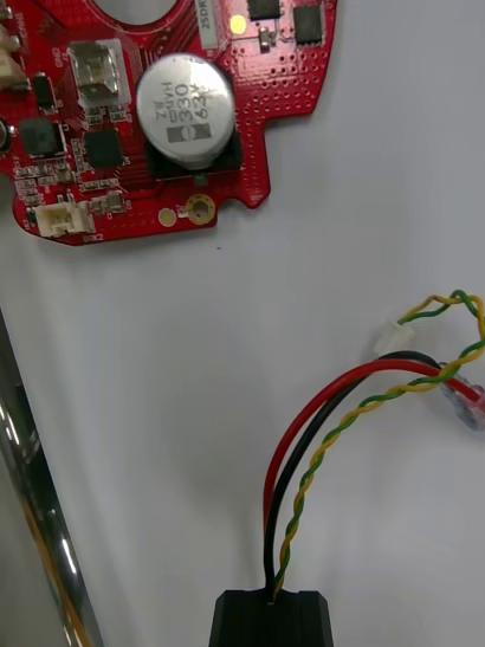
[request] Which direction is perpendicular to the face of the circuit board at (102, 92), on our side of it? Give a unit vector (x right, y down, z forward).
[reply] (0.05, 0.19, -0.98)
